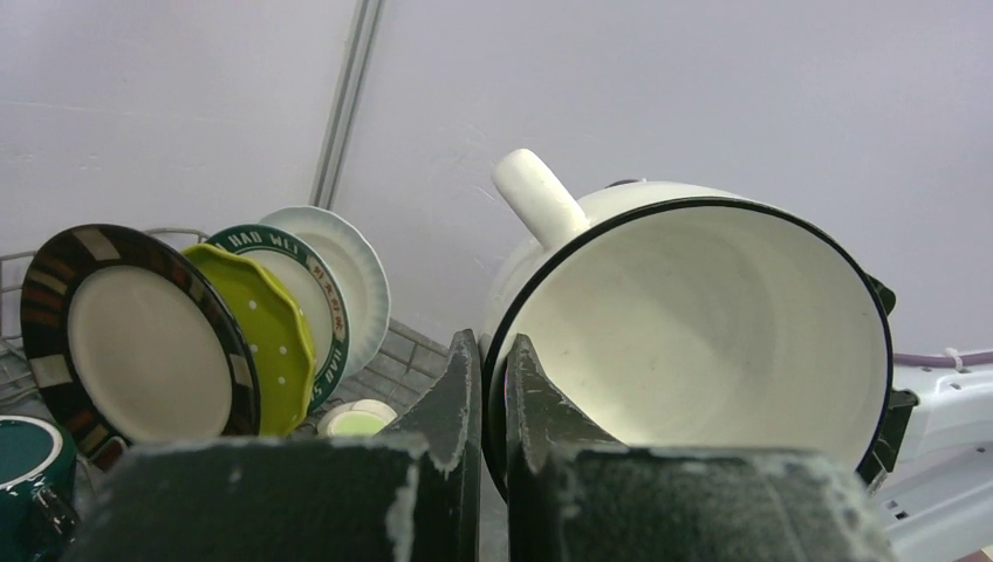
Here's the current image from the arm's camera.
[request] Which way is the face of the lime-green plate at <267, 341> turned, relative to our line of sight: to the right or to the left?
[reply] to the left
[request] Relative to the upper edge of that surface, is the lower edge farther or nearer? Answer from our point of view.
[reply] farther
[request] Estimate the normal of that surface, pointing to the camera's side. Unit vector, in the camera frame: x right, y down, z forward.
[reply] (-0.20, 0.12, -0.97)
